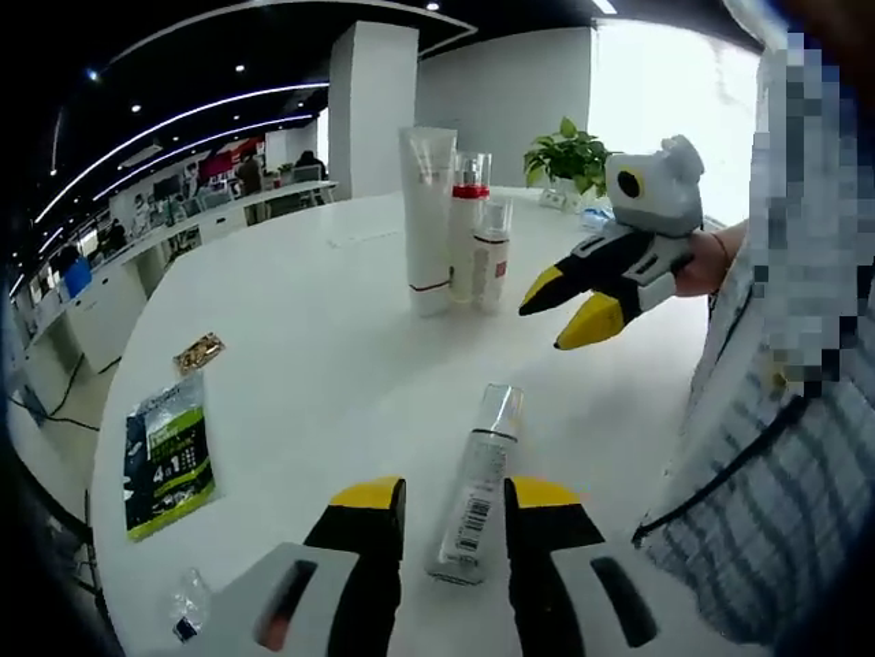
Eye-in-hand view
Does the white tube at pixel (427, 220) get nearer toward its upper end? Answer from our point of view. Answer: yes
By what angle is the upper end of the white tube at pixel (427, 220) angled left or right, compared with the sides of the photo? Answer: 0°
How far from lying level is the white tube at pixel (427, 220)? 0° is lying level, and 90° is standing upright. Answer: 86°
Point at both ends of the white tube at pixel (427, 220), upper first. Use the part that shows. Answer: (427, 127) and (428, 315)
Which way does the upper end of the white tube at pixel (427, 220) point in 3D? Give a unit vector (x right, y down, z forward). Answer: x=-0.01, y=-0.87, z=-0.50
